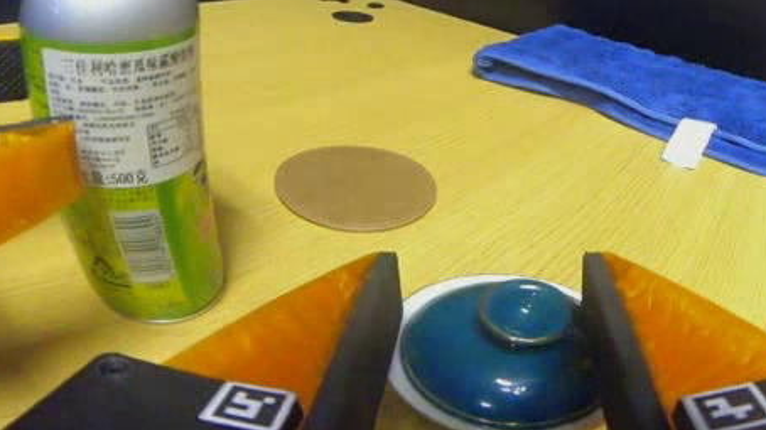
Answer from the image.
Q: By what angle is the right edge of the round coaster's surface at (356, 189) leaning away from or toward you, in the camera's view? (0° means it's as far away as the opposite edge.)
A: away by 8 deg
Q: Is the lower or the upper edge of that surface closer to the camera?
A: lower
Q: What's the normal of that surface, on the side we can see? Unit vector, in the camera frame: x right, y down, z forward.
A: (0.09, -0.80, -0.59)
